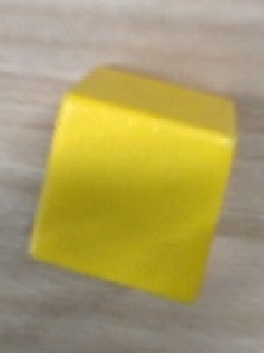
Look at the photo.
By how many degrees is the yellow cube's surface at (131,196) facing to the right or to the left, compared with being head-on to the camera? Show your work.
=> Normal (right, down, forward): (-0.10, 0.40, -0.91)
Result: 6° left
